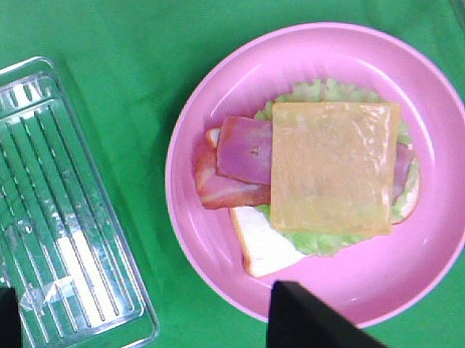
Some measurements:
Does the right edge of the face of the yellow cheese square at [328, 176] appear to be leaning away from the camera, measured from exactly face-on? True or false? true
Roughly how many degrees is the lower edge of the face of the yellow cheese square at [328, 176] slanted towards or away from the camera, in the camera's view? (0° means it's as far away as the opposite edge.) away by 7°
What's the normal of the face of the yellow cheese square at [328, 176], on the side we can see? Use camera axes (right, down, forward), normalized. (0.18, 0.11, -0.98)
